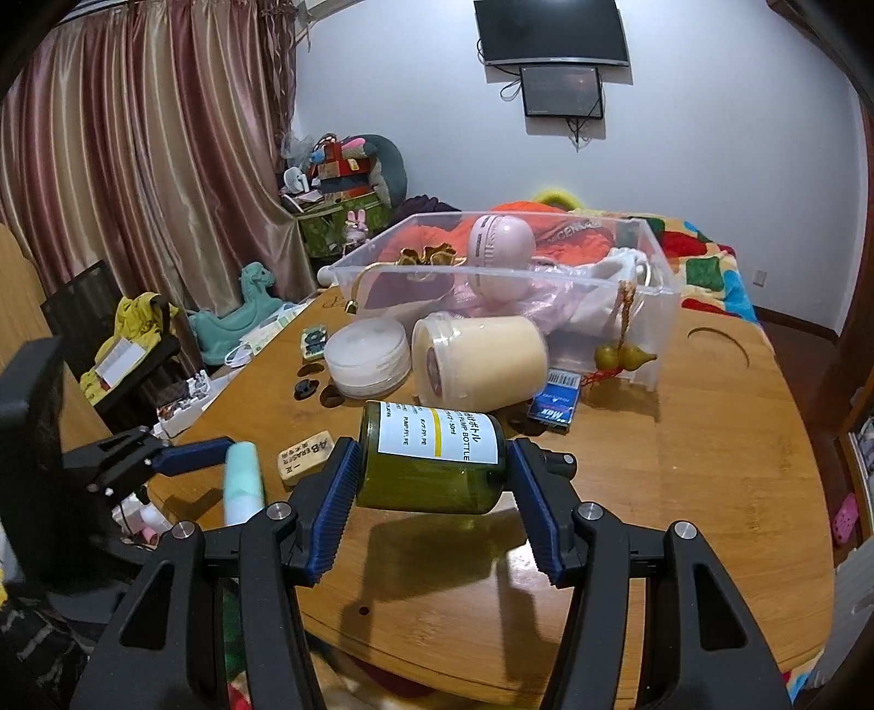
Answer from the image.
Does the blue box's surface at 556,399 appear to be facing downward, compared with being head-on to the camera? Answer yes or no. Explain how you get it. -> Normal (right, down, forward): (-0.14, -0.78, -0.61)
Result: no
